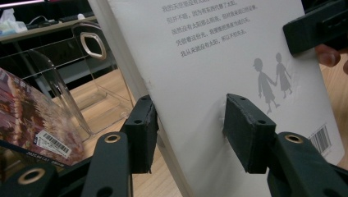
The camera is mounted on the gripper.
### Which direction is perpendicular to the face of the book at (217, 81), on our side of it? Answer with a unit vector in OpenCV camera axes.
[0.40, -0.04, -0.92]

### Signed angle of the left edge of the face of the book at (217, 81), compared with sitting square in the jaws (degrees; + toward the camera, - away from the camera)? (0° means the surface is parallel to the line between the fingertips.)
24

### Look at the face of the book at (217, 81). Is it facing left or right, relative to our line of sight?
right

